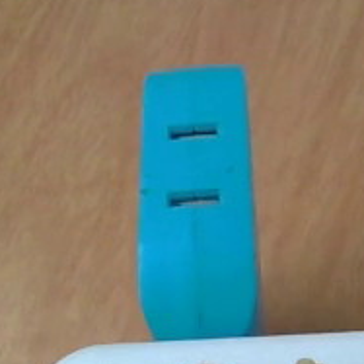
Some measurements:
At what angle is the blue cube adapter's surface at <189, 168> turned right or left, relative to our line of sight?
9° left
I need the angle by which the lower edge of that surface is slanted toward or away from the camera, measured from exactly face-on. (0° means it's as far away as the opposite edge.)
42° toward
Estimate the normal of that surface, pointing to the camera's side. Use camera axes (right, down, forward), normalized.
x=-0.13, y=-0.66, z=-0.74
